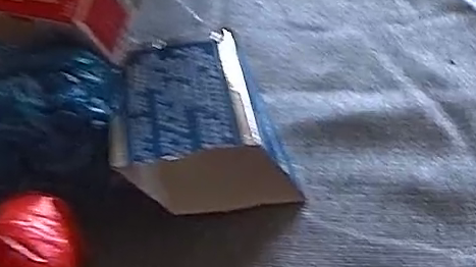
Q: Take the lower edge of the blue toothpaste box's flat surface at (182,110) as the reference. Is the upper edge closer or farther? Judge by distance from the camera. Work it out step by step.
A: Normal (right, down, forward): x=-0.03, y=-0.62, z=-0.79
Result: Farther.
